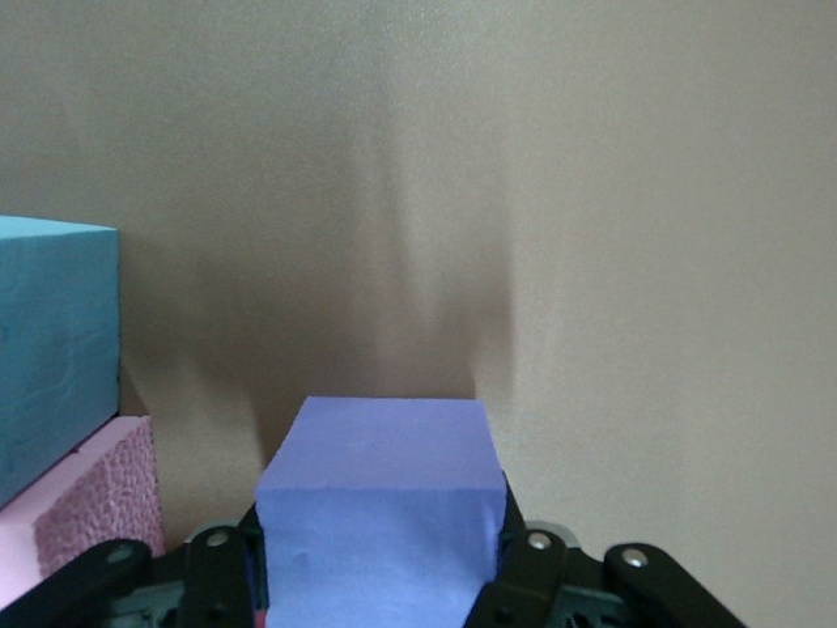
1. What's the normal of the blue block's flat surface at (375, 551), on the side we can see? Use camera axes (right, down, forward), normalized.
(0.01, 0.16, -0.99)
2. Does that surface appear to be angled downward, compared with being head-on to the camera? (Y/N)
Y
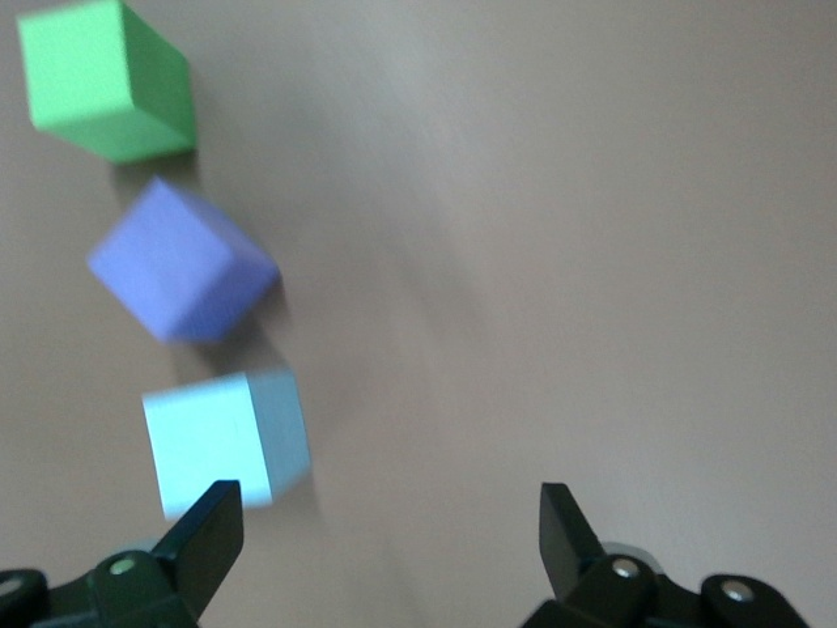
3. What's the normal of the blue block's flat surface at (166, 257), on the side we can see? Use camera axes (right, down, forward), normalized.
(-0.12, -0.03, -0.99)
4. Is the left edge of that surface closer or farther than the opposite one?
farther
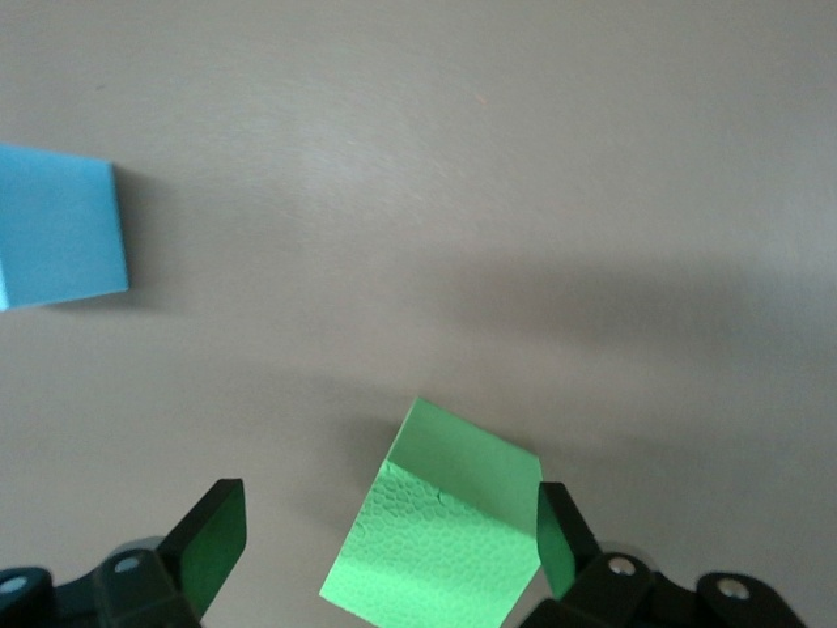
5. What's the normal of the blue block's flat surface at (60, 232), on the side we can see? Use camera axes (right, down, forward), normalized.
(0.98, -0.04, -0.20)
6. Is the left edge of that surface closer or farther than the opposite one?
closer
